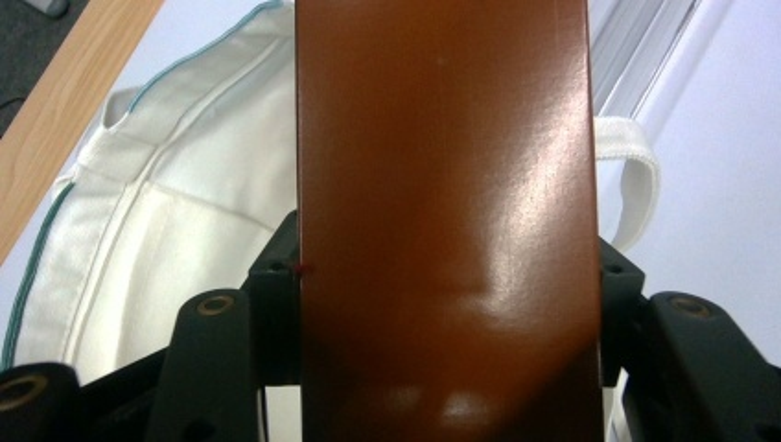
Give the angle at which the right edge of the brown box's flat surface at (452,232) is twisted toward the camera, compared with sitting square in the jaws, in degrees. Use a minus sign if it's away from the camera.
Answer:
2
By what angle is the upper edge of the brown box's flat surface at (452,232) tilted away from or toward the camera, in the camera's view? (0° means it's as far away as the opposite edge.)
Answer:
1 deg away
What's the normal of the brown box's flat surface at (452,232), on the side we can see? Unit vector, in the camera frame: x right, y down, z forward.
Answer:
[-0.04, -0.04, -1.00]
